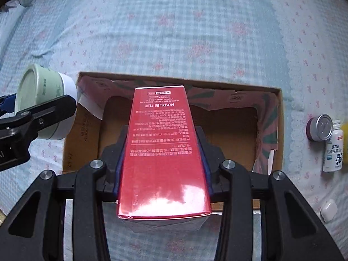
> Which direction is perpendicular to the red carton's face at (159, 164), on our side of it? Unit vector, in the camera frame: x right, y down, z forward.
(0.02, -0.71, -0.70)
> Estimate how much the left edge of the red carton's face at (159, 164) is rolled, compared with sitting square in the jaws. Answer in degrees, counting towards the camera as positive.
-2
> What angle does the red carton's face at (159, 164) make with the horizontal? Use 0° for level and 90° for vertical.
43 degrees
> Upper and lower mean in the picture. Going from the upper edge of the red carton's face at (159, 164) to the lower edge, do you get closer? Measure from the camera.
yep
